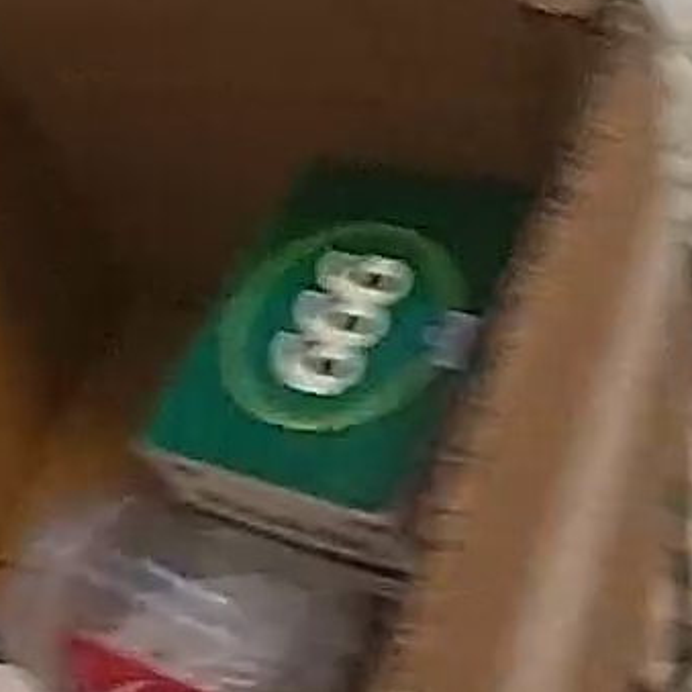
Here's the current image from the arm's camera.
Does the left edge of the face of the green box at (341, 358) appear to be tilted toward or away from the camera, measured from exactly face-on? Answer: away
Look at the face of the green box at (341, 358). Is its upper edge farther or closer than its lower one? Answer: farther
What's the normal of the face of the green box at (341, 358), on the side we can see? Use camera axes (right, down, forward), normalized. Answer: (-0.33, -0.54, -0.77)
